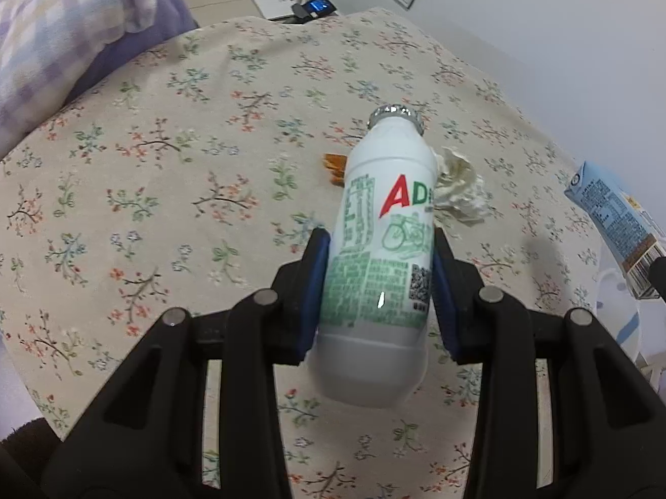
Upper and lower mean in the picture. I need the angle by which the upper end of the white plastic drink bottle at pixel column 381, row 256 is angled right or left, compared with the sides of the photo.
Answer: Right by 6 degrees.
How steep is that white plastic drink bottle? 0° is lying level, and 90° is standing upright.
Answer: 7 degrees.
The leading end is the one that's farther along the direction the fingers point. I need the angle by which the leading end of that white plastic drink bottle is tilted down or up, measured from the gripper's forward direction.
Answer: Up by 42 degrees.
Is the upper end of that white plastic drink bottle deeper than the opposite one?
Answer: Yep.
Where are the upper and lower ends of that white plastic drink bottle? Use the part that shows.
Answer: column 395, row 103 and column 365, row 407
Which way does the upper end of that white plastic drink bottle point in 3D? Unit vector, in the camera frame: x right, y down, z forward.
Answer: (0.15, -0.96, 0.25)
